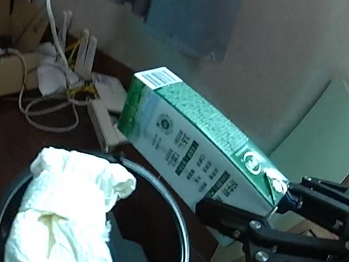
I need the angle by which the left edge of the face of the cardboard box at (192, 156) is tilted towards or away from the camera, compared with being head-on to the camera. Away from the camera by 37°.
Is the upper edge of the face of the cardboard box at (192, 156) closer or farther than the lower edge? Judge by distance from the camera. Closer.
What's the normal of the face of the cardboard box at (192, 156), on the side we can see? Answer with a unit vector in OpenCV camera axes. [-0.60, 0.34, -0.73]
